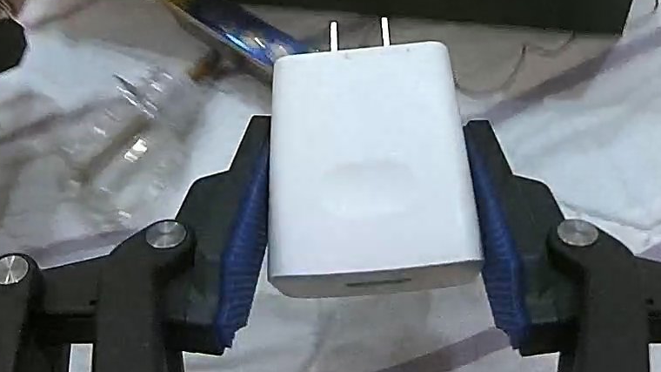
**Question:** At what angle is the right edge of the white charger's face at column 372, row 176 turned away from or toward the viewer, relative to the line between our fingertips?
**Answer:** 6 deg toward

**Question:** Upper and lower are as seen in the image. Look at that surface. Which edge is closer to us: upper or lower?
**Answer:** lower

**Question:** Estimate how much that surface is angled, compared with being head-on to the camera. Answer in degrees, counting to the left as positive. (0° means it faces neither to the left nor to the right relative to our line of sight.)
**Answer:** 6

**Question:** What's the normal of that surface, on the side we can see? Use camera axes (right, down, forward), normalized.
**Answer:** x=-0.16, y=-0.31, z=-0.94

